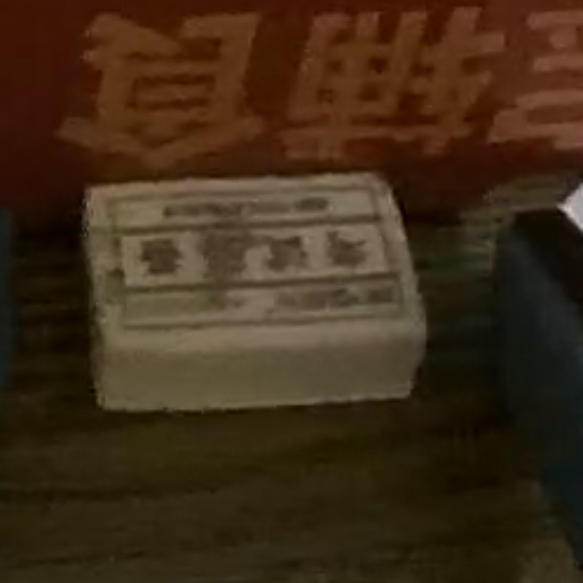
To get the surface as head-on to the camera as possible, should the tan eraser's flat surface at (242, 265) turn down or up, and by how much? Turn it down by 39 deg.
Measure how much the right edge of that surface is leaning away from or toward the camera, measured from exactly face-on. Away from the camera by 4 deg.
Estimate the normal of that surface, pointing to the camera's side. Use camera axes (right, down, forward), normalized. [0.08, -0.61, -0.79]
